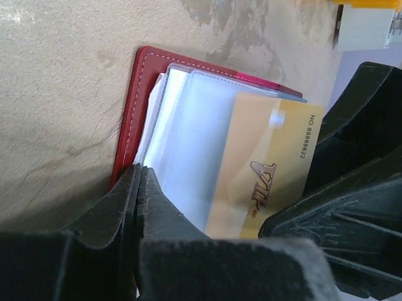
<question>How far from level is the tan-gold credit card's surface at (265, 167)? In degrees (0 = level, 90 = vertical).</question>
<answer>63°</answer>
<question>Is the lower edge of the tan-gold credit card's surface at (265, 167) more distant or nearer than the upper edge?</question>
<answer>More distant</answer>
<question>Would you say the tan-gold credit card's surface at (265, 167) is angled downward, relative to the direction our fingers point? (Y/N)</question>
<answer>N</answer>
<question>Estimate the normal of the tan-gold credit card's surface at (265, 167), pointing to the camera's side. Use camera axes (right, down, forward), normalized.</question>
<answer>[-0.05, 0.24, -0.97]</answer>
